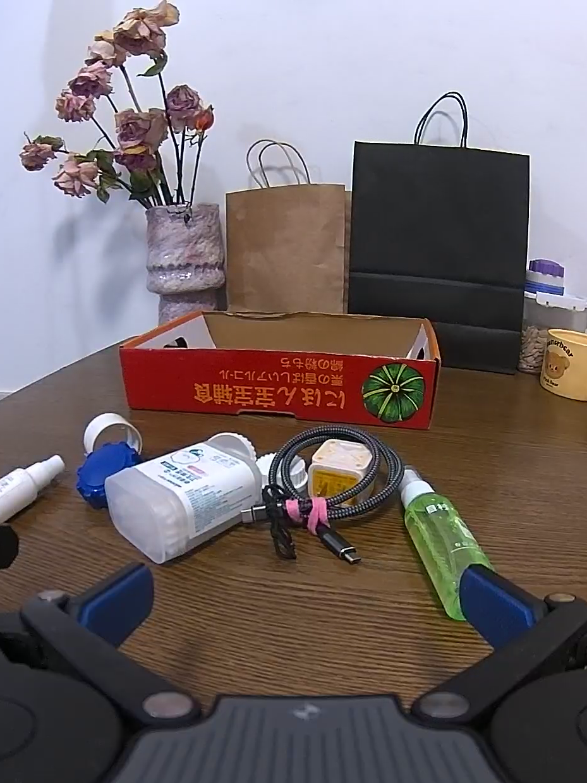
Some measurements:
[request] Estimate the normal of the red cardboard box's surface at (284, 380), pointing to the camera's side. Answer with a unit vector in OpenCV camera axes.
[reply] [-0.21, 0.38, -0.90]
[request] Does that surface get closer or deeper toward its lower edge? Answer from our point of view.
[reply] Deeper.
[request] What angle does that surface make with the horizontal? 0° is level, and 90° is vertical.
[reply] 87°.
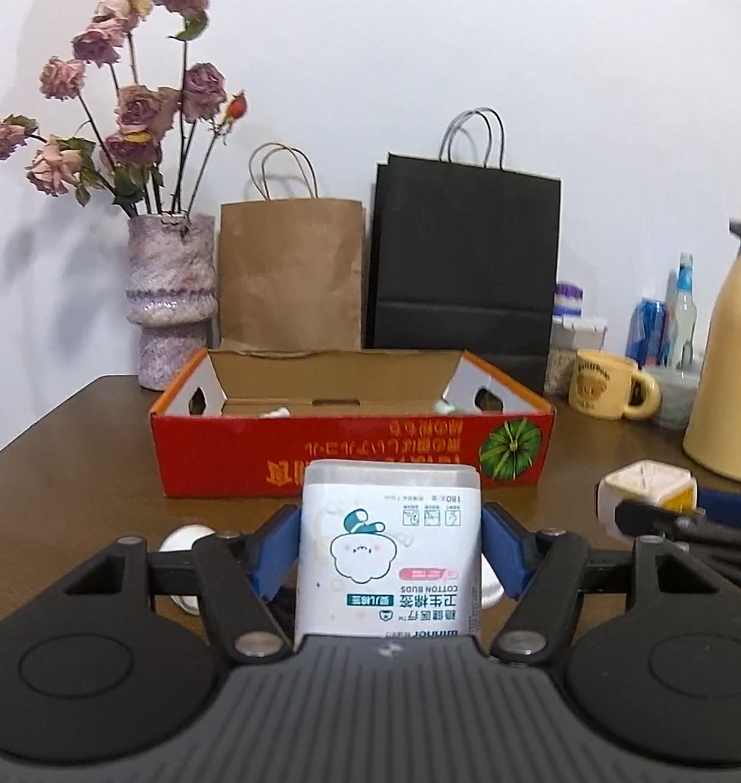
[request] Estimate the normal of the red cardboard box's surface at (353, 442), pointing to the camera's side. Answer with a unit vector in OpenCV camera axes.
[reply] [0.16, 0.36, -0.92]
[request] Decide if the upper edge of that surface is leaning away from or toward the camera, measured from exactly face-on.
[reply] Toward the camera.
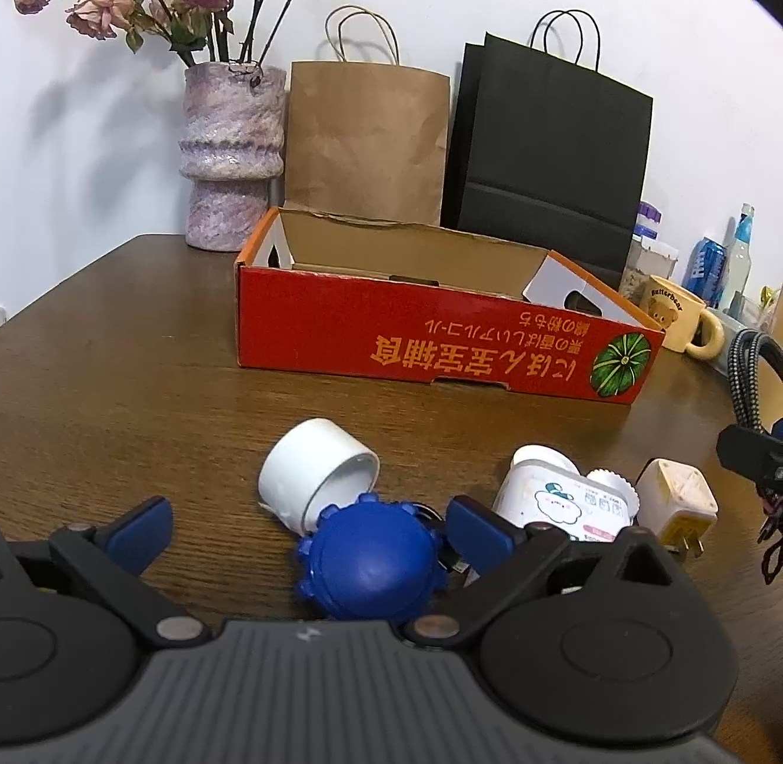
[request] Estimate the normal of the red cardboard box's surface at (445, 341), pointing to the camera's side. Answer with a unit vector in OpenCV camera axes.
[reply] [0.12, 0.58, -0.81]
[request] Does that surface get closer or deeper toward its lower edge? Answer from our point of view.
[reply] Deeper.
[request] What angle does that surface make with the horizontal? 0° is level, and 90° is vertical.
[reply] 86°.
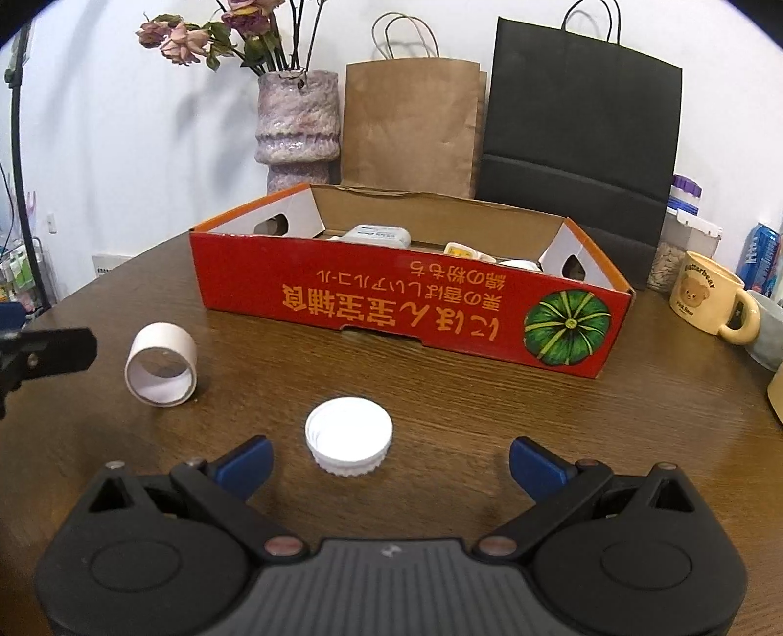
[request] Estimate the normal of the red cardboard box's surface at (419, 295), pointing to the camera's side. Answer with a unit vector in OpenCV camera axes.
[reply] [-0.24, 0.52, -0.82]
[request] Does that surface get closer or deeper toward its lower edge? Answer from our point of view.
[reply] Deeper.
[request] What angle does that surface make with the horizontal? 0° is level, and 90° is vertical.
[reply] 87°.
